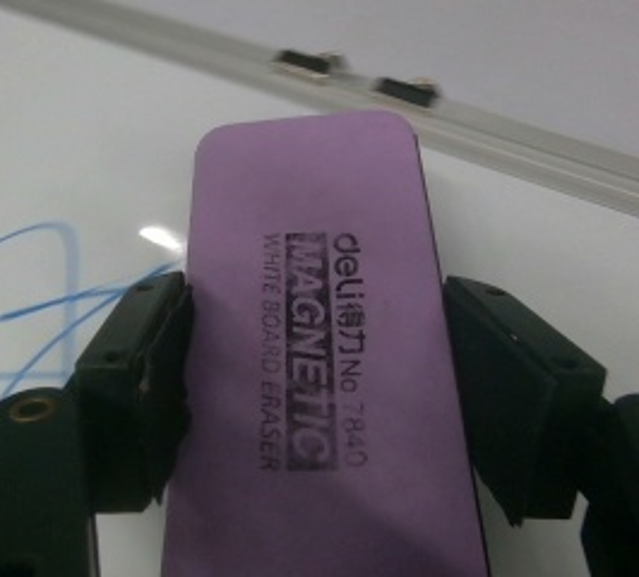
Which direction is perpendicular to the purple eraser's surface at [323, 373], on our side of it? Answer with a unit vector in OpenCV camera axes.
[-0.02, -0.38, -0.92]

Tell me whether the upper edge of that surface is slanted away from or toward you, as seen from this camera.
Away

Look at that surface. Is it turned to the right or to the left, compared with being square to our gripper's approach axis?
Left

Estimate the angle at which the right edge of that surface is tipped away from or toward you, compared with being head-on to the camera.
Toward by 1 degree

